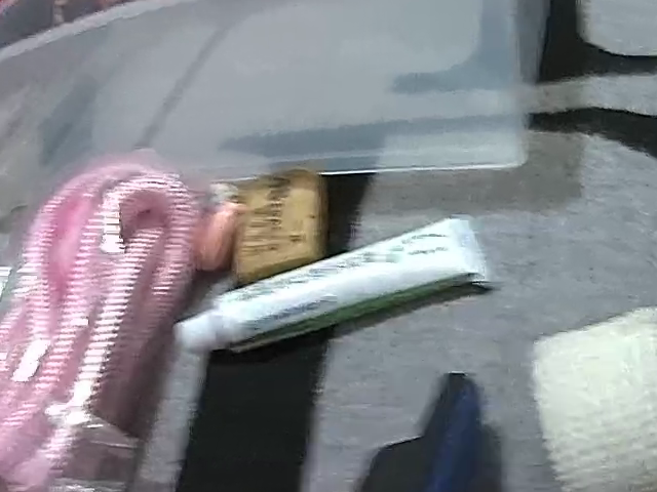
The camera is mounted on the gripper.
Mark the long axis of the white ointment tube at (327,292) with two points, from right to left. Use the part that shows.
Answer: (479,242) and (178,342)
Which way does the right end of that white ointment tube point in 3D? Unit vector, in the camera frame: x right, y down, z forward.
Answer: (0.95, -0.30, -0.10)
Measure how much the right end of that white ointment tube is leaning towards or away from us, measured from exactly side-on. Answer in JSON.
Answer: {"direction": "towards", "degrees": 7}
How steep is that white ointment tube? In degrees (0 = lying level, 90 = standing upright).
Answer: 4°
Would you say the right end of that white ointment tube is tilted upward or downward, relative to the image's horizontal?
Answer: up
